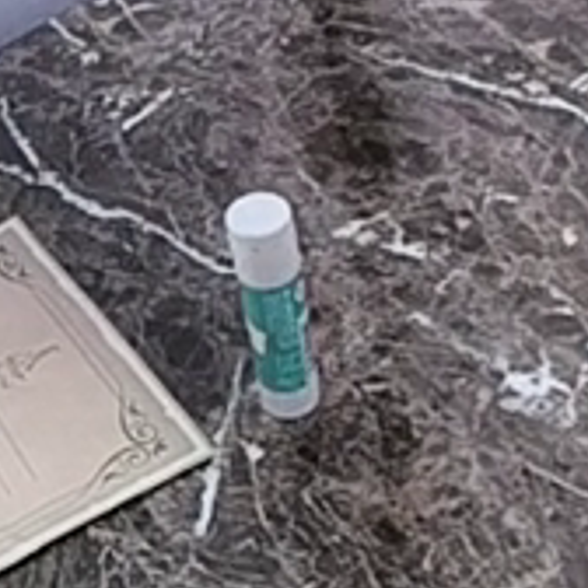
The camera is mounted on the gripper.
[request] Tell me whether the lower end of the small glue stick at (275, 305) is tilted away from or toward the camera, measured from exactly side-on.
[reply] away
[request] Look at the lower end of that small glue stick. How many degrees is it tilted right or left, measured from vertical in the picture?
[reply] 9° right
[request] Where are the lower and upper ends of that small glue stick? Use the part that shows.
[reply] (291, 419) and (255, 193)
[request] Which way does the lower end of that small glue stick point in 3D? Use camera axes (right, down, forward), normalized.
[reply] [0.11, 0.76, 0.64]
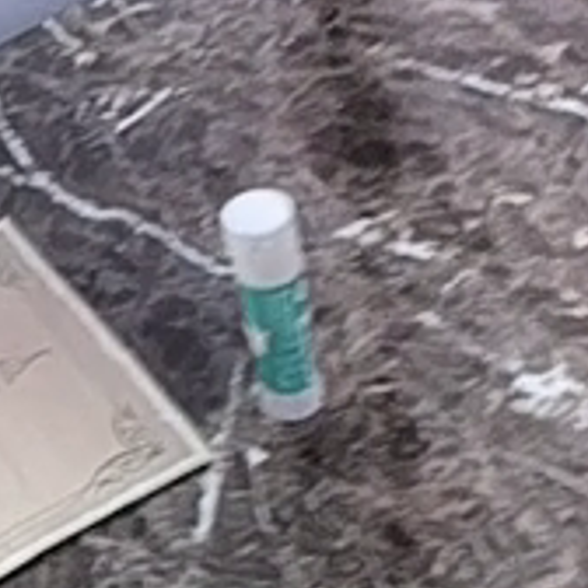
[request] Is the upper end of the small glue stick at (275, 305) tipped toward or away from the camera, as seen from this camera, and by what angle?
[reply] 40° toward
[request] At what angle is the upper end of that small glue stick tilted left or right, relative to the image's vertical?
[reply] 10° left
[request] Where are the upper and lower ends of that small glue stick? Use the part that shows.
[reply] (253, 190) and (294, 421)
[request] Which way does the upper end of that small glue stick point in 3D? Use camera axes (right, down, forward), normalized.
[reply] [-0.11, -0.77, -0.63]
